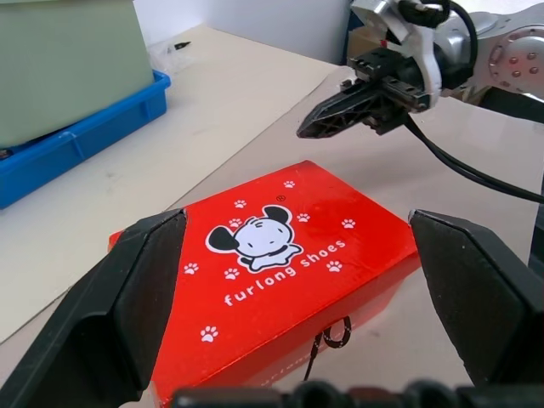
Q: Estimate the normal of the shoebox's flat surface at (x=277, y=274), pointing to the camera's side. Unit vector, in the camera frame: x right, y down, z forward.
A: [0.00, -0.71, -0.71]
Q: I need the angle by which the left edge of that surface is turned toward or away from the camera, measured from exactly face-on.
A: 1 degree toward
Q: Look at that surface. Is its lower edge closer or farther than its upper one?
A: closer
